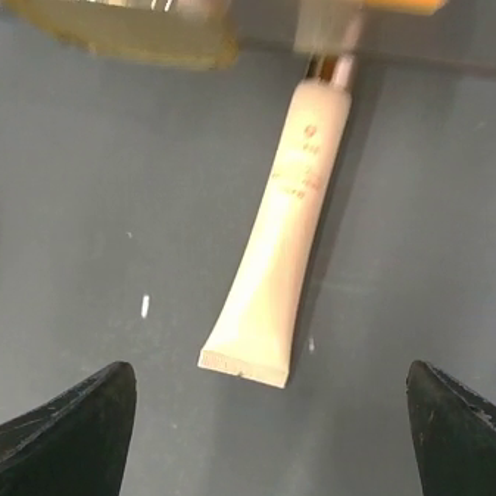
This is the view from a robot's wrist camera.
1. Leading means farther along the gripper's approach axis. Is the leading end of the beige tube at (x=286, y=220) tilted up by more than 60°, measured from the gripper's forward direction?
no
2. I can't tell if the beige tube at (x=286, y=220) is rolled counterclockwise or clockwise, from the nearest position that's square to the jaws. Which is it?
clockwise
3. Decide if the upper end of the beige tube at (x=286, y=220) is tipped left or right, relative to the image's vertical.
right
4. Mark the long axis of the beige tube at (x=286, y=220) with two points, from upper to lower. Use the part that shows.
(x=336, y=52) and (x=240, y=378)
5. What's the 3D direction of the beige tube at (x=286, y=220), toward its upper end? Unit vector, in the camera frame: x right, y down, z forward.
x=0.28, y=-0.96, z=-0.05
